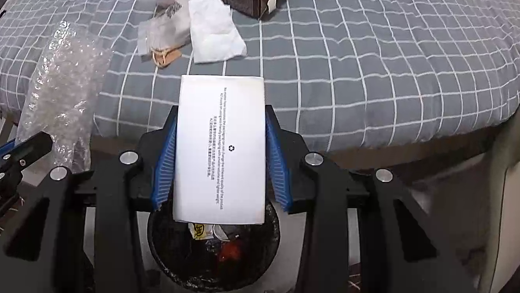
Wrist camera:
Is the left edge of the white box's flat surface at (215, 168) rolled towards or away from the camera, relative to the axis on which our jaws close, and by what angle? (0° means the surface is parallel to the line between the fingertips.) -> Away by 1°
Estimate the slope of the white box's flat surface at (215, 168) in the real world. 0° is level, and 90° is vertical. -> 14°
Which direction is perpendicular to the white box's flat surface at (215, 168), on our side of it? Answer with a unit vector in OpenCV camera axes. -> x=0.13, y=-0.11, z=-0.98
